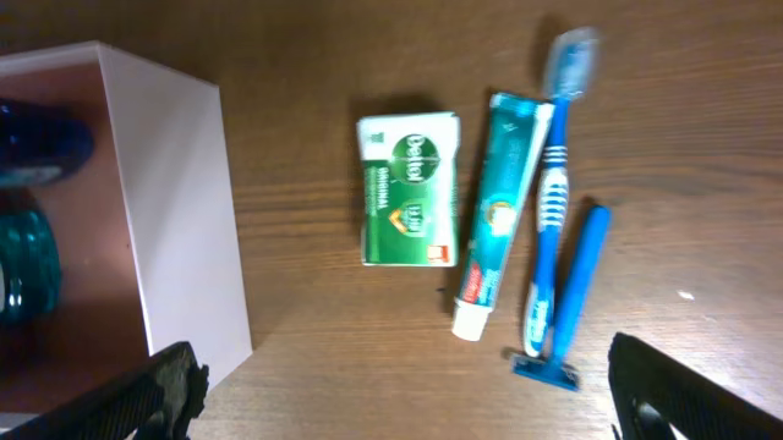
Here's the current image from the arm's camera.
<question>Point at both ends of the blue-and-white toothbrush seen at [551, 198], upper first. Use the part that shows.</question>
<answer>[570, 29] and [533, 357]</answer>
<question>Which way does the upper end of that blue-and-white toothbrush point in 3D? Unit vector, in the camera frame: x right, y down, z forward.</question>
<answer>x=0.06, y=-0.99, z=-0.13</answer>
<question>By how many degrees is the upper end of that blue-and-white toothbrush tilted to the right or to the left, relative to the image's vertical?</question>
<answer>To the right by 6°</answer>
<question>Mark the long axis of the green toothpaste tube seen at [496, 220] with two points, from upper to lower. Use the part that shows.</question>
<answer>[526, 96] and [465, 339]</answer>
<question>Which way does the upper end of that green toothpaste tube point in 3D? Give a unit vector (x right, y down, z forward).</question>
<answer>x=0.23, y=-0.97, z=-0.05</answer>
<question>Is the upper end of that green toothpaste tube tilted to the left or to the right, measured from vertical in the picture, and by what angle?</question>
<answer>To the right by 14°</answer>
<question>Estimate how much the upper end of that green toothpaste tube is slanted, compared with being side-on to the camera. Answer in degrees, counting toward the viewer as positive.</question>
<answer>0</answer>
